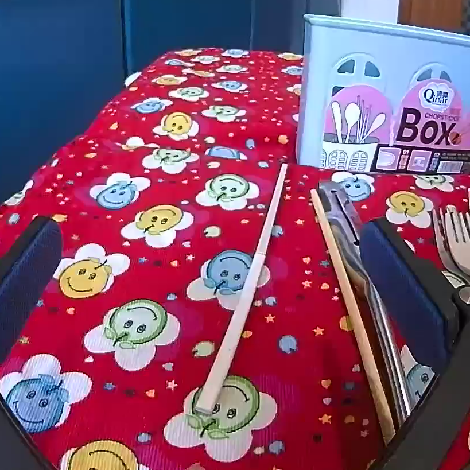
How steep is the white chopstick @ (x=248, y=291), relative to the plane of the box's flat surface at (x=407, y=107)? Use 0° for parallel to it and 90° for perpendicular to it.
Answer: 79°
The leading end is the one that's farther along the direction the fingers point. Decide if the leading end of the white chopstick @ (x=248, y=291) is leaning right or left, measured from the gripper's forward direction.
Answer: Right
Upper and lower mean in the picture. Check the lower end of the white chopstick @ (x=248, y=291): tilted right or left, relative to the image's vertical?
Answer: Left
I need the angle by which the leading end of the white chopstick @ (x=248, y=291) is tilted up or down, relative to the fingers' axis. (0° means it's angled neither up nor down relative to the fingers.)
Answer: 11° up
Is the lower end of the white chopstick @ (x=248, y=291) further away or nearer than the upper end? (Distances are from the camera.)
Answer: Nearer
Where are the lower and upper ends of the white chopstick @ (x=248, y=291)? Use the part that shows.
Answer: (x=203, y=413) and (x=285, y=163)
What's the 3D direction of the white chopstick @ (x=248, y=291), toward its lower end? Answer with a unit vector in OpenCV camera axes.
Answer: (-0.26, 0.68, -0.69)
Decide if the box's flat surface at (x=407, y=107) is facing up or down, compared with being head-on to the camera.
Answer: Down
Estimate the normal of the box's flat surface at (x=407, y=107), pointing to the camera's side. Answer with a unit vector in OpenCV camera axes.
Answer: (-0.10, 0.62, -0.78)
